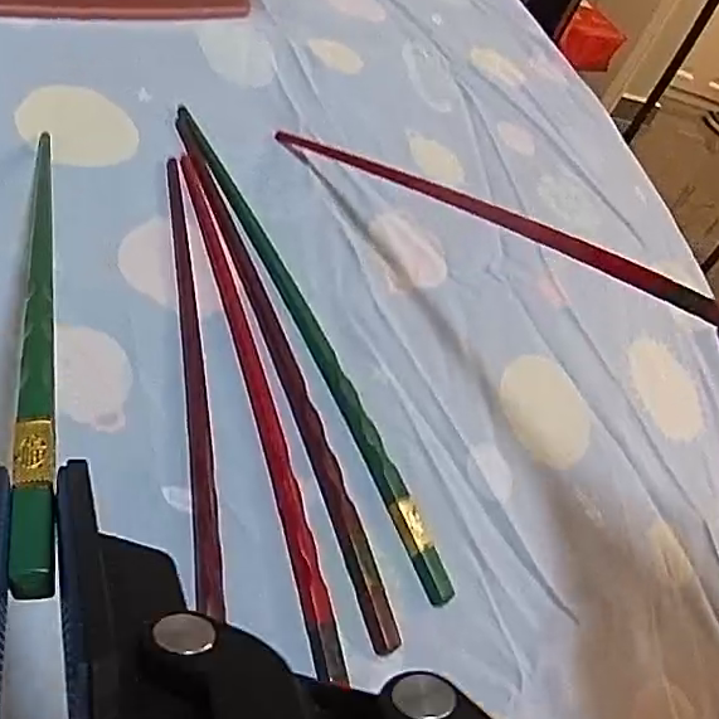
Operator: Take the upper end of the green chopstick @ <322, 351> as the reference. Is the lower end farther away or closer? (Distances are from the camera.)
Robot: closer
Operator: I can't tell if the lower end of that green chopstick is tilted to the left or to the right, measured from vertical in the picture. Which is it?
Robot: right
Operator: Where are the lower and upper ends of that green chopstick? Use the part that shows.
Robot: <445, 603> and <179, 107>
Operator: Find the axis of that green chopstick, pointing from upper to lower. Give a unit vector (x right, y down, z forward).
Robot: [0.47, 0.82, -0.33]
